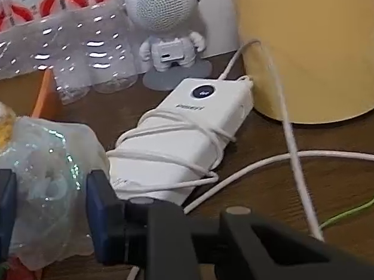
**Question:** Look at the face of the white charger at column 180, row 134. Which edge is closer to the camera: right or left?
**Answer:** the right edge

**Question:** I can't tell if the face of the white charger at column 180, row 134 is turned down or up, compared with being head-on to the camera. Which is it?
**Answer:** up

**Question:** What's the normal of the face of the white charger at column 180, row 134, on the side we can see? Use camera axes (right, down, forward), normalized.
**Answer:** (-0.20, -0.79, -0.57)

